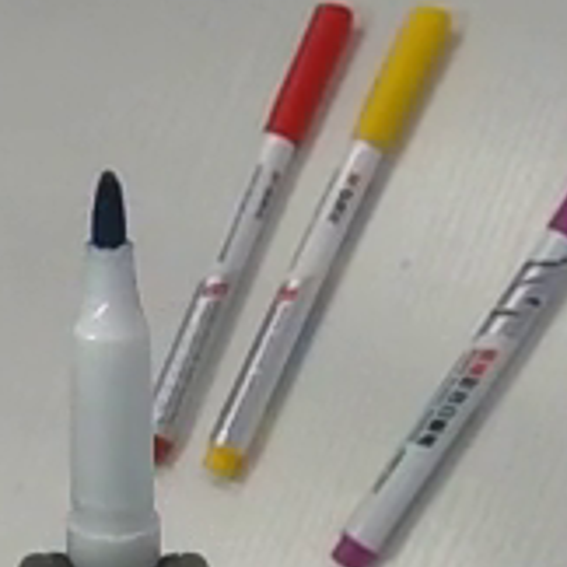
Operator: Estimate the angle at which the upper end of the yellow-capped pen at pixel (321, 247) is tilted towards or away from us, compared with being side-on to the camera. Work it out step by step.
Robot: Ends: upper (436, 7); lower (213, 473)
Axis, lower to upper (right, down, forward): x=0.42, y=-0.89, z=0.16
Result: 12° away
